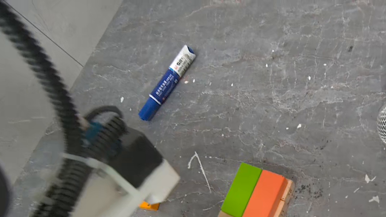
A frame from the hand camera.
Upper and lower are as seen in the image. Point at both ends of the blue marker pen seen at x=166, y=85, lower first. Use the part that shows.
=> x=142, y=119 and x=191, y=49
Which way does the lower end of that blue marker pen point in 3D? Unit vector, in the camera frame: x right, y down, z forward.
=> (-0.60, 0.79, -0.13)
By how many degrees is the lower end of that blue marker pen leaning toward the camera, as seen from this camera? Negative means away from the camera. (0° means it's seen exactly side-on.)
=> 8
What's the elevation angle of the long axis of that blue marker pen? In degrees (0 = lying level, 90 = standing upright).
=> 2 deg
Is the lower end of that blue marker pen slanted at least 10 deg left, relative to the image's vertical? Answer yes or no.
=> Yes
